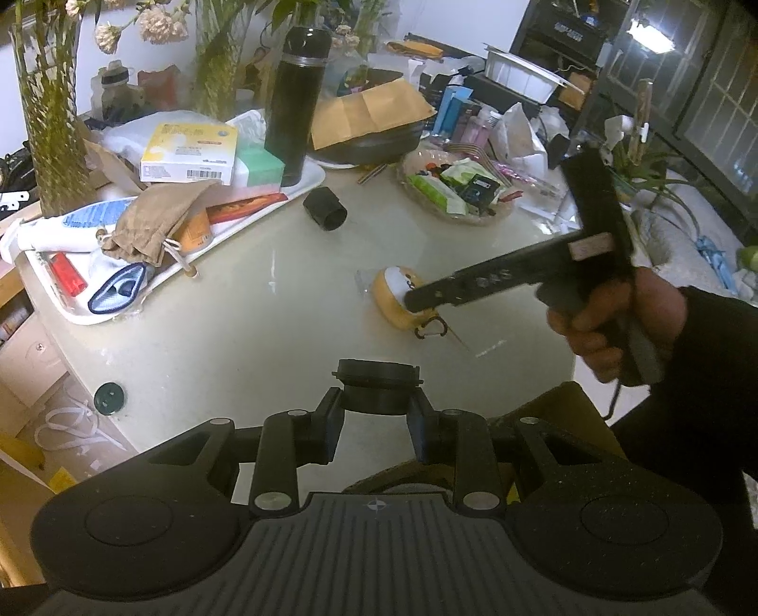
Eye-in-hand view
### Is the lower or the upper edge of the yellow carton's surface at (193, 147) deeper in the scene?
upper

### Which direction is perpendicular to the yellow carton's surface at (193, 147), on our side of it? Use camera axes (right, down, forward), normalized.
(0.40, -0.56, -0.73)

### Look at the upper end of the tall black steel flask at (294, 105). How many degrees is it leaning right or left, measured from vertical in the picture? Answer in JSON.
{"direction": "right", "degrees": 8}

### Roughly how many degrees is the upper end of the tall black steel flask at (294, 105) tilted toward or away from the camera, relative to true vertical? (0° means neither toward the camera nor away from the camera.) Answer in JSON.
{"direction": "away", "degrees": 1}

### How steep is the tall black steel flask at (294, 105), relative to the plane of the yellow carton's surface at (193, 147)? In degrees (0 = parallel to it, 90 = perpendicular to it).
78°

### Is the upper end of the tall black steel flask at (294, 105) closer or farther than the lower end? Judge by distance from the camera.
closer

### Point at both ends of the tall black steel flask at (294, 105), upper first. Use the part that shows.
(307, 27) and (286, 186)

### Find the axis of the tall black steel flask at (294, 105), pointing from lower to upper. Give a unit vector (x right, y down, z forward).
(0.22, -0.66, -0.72)

